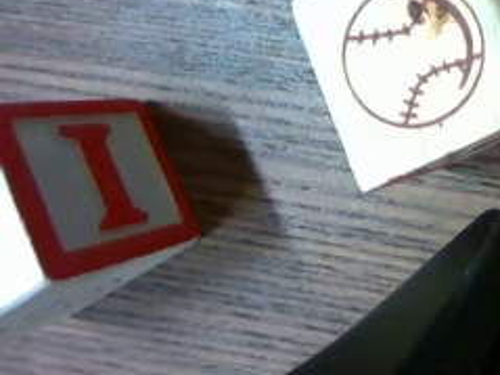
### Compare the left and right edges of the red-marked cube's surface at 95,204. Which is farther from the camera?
Right

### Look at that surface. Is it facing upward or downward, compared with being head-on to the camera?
Up

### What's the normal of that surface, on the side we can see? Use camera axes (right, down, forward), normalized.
[0.71, -0.41, -0.57]

